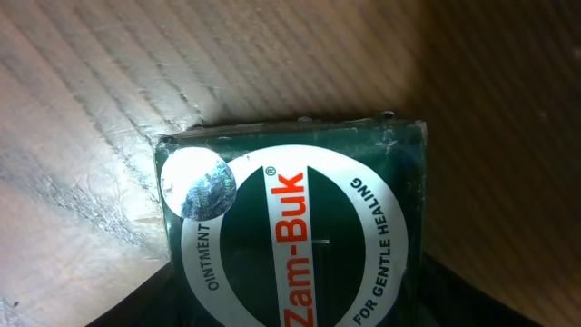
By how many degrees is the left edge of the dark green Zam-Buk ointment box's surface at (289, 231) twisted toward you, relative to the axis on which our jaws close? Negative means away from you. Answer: 0
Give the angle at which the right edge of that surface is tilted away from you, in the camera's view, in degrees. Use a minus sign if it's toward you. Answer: 0
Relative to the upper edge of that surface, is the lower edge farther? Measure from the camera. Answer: Yes.
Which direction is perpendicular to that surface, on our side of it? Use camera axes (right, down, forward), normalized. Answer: x=0.00, y=0.18, z=-0.98
